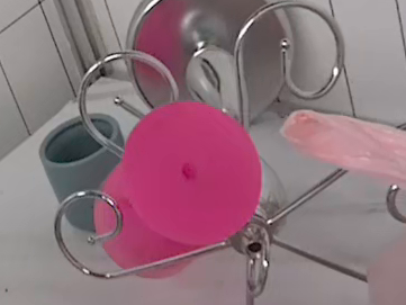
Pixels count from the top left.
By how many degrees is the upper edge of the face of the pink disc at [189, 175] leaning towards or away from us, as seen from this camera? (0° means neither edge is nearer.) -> away by 4 degrees
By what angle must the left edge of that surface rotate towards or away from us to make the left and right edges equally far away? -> turn it away from us by 6 degrees
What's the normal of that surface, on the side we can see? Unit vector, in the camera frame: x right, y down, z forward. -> x=0.13, y=-0.10, z=-0.99
